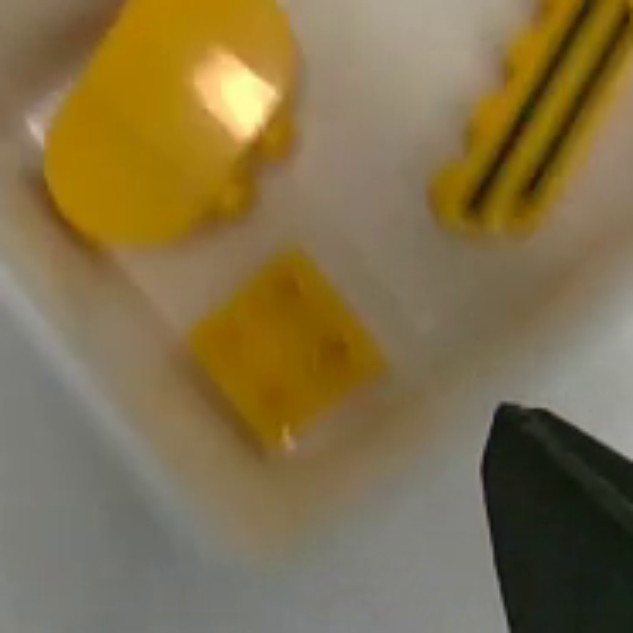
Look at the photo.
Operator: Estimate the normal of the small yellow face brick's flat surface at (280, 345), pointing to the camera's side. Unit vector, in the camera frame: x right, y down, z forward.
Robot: x=-0.07, y=0.03, z=-1.00
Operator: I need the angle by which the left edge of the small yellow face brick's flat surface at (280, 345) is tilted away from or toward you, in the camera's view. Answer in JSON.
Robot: {"direction": "away", "degrees": 6}
